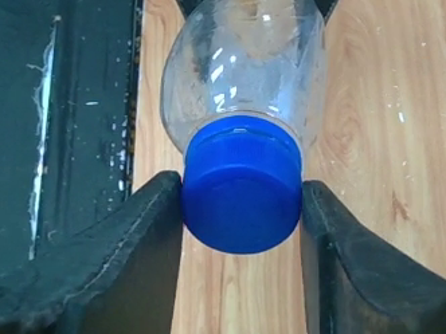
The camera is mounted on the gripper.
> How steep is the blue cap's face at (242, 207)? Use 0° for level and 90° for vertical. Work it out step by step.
Normal (right, down, forward): (-0.10, 0.55, -0.83)
Up: (-0.02, -0.24, -0.97)
Result: 48°
